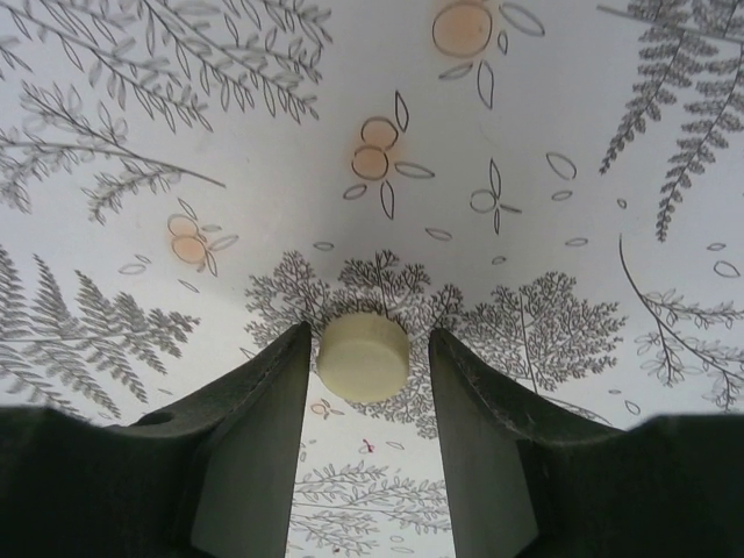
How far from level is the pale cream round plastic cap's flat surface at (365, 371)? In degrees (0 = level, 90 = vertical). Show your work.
Normal (right, down, forward): (-0.07, 0.56, -0.82)
Up: (-0.08, 0.56, -0.82)
Result: 0°
